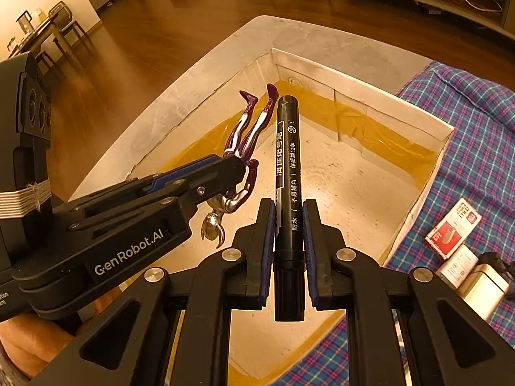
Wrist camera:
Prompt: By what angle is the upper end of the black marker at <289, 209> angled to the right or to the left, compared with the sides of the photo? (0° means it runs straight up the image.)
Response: to the left by 1 degree

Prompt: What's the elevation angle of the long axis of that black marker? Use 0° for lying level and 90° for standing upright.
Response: 1 degree

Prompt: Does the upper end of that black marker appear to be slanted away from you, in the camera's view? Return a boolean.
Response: true

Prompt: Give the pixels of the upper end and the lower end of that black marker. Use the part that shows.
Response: <287, 95> and <290, 321>

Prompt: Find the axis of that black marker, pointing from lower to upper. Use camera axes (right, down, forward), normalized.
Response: [0.05, -0.91, 0.42]

